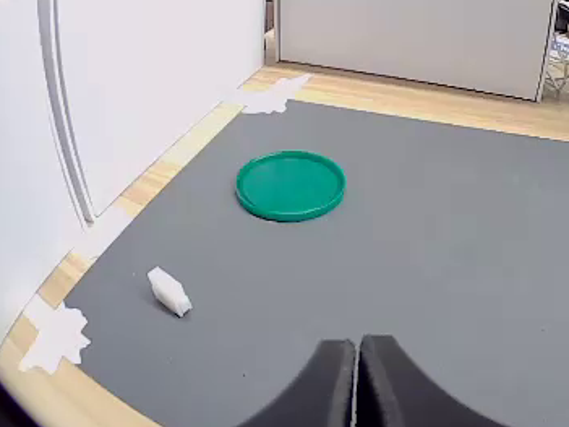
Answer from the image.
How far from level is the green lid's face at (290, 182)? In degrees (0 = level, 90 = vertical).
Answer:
1 deg.
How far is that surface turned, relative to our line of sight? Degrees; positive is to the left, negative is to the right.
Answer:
5
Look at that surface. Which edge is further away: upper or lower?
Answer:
Upper.
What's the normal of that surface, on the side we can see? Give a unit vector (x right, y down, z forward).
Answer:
[-0.06, -0.76, -0.65]
